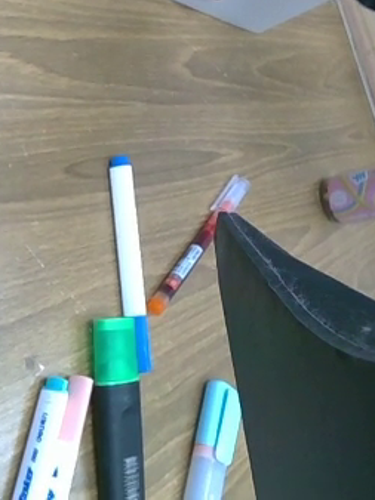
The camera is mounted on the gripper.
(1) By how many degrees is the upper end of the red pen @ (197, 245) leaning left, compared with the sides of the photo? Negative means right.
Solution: -33
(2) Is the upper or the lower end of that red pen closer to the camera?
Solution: lower
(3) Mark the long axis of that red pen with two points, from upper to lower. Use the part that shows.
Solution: (241, 176) and (152, 315)
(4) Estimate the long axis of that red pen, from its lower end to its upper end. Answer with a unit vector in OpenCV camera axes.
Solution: (0.40, -0.60, 0.69)
